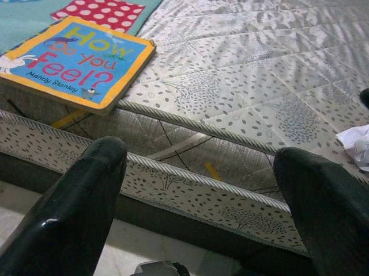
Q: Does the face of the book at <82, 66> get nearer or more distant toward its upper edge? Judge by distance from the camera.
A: More distant.
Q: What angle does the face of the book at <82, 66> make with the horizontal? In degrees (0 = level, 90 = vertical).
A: 2°.
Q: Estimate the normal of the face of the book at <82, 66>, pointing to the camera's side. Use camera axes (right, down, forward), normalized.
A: x=0.19, y=-0.63, z=-0.75
